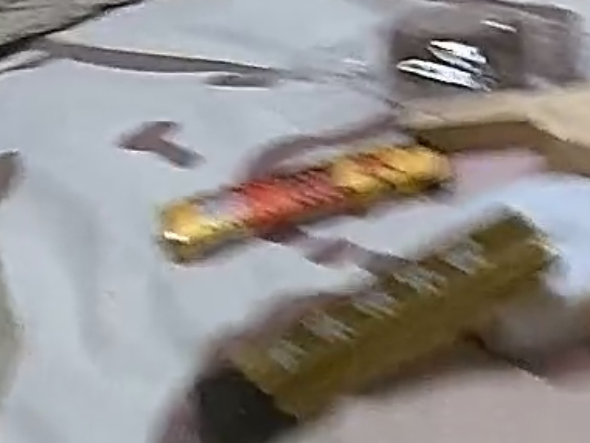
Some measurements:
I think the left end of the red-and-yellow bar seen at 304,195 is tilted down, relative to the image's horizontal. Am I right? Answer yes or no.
Yes.

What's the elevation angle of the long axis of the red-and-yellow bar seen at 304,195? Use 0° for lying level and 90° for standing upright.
3°.

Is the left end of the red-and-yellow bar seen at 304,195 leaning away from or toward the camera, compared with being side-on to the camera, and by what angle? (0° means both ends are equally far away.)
14° toward.

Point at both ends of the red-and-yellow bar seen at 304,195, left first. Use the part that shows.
160,242 and 450,156

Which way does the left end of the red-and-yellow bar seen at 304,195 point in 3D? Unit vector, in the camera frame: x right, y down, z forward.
x=-0.93, y=0.28, z=-0.23

